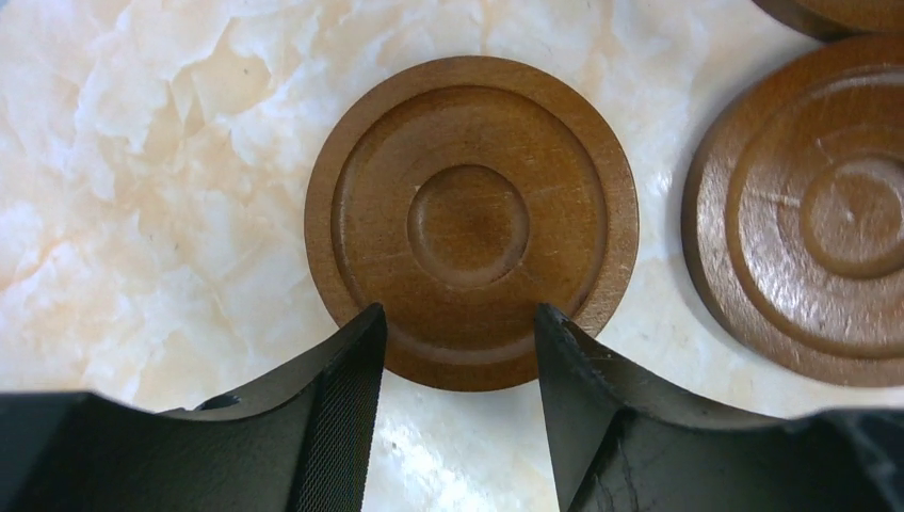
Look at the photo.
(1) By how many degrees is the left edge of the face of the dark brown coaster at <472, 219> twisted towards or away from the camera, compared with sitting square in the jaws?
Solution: 4° away
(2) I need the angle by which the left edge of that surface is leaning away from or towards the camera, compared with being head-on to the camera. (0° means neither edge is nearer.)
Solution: 3° away
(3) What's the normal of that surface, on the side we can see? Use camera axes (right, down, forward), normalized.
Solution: [-0.09, 0.06, -0.99]
